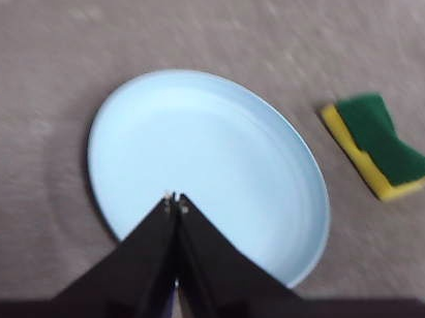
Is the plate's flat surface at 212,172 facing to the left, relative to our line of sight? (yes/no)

No.

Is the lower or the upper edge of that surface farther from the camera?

Upper.

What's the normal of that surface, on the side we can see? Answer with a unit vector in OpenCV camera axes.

[0.41, -0.52, -0.75]

